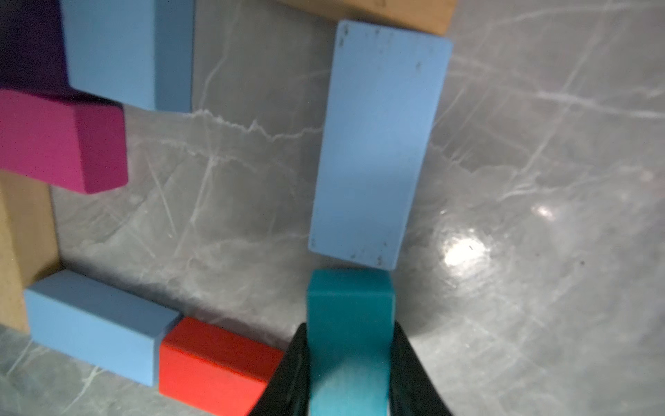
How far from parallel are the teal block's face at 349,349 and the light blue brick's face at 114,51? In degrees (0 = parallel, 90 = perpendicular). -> 10 deg.
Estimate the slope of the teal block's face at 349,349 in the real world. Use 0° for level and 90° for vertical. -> 11 deg.
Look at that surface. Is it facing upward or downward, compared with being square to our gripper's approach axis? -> Up.
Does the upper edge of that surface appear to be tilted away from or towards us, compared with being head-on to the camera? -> Towards.
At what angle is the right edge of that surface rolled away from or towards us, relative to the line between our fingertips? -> 0 deg.
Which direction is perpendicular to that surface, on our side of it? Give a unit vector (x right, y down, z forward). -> [-0.03, 0.17, -0.99]
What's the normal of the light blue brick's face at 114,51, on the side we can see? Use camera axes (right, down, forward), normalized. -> [-0.13, 0.31, -0.94]
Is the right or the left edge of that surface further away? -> Left.
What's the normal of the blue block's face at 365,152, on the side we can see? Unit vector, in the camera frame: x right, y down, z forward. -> [-0.17, 0.28, -0.94]
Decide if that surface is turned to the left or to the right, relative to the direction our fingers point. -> Left.
